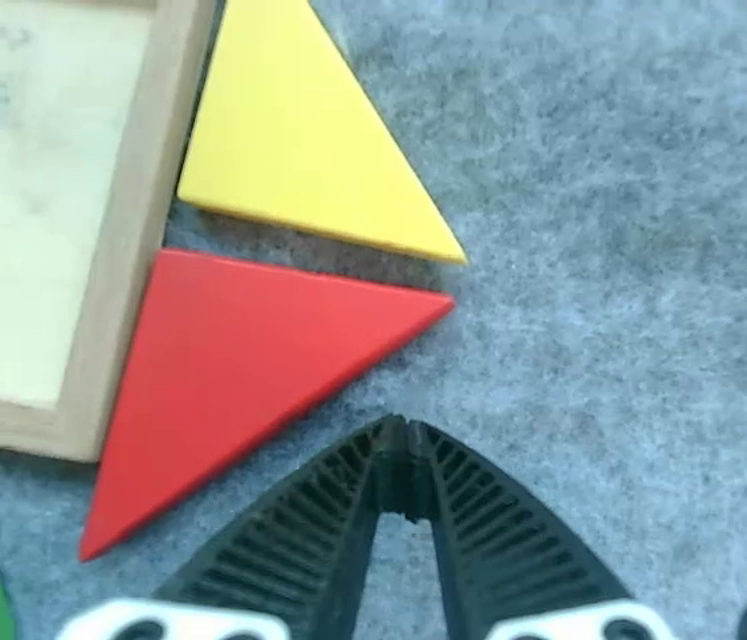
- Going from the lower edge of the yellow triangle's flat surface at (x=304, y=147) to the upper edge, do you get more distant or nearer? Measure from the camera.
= more distant
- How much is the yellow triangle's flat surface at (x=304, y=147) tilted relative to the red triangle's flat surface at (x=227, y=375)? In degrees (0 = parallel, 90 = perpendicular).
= 3°
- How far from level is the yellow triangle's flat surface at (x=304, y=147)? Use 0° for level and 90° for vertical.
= 3°
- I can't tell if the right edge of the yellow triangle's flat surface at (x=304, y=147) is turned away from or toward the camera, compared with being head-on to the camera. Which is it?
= toward
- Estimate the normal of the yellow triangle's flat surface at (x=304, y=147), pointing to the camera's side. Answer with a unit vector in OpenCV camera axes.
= (-0.18, -0.12, -0.98)
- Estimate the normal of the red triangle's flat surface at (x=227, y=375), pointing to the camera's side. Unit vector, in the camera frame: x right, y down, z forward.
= (-0.13, -0.14, -0.98)
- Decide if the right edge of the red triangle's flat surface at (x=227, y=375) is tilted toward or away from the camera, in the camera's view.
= toward
